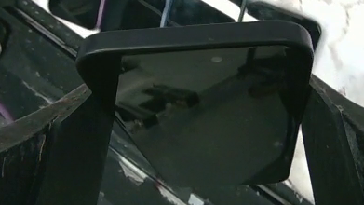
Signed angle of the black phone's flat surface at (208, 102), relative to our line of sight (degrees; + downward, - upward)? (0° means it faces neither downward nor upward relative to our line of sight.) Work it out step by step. Normal (right, down, forward): [-0.06, 0.88, -0.47]
Result: 62
